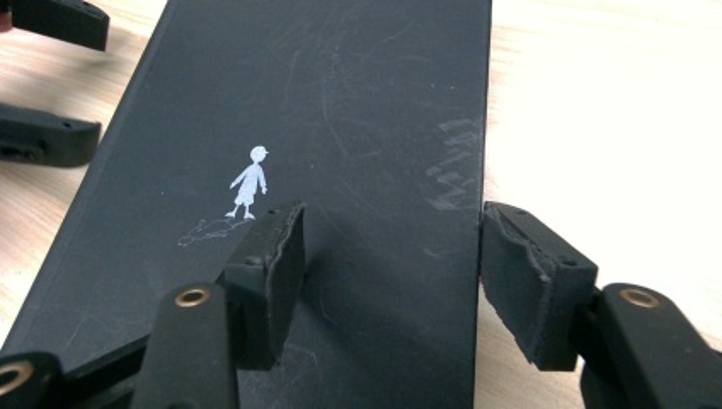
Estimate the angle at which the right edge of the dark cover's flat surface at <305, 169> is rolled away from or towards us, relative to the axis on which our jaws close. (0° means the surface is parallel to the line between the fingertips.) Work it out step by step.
Normal (right, down, forward): (-0.17, -0.34, -0.92)
Line between the fingertips: (1.00, 0.01, 0.01)
Result: towards us by 10 degrees

